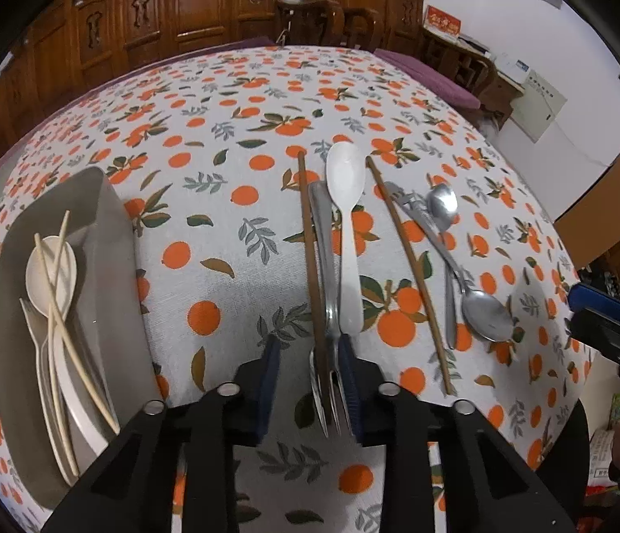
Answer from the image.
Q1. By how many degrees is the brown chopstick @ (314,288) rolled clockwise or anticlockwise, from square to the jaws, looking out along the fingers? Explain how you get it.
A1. Ends: upper (299,151); lower (328,424)
Axis, lower to upper (right, down, forward): [-0.09, -0.89, 0.44]
Fingers: [-0.01, -0.22, 0.98]
Result: anticlockwise by 7 deg

